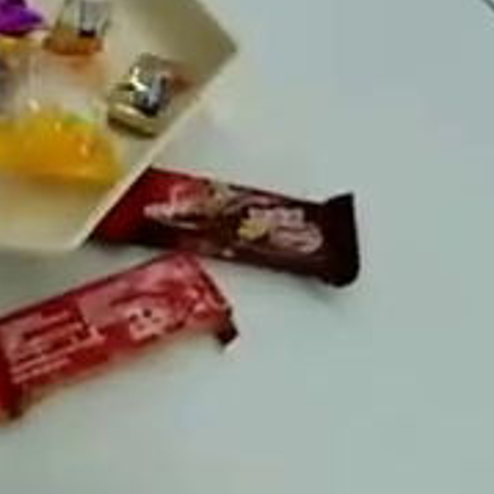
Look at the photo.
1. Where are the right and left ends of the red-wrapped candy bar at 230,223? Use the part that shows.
362,246 and 97,202
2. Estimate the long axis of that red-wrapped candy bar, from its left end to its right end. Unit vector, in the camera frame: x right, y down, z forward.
x=0.97, y=0.15, z=0.19
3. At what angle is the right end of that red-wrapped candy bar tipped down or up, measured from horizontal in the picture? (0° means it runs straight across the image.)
9 degrees down
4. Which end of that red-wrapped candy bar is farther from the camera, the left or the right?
right
